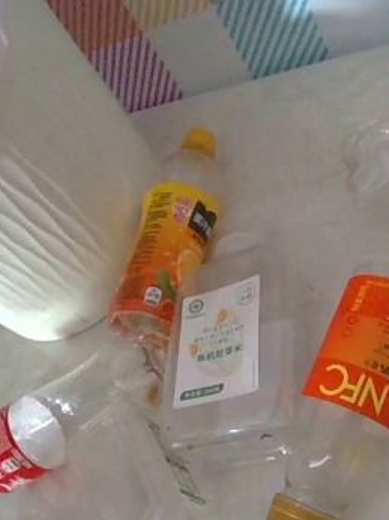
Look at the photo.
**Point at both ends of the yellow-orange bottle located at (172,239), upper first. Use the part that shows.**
(212,132) and (134,340)

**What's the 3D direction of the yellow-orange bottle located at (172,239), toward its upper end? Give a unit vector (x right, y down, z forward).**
x=0.26, y=-0.75, z=0.61

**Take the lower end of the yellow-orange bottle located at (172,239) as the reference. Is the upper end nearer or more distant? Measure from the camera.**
More distant

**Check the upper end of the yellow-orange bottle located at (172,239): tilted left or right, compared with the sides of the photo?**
Right

